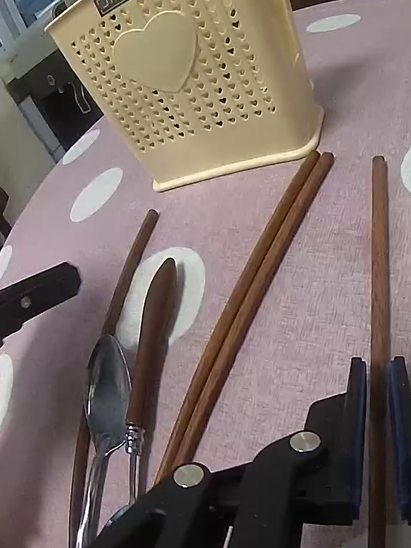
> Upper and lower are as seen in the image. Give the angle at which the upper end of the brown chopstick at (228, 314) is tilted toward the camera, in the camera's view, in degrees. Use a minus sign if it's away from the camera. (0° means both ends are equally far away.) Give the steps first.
Ends: upper (316, 151); lower (159, 483)
Axis, lower to upper (right, down, forward): (0.46, -0.82, 0.33)
Result: -20
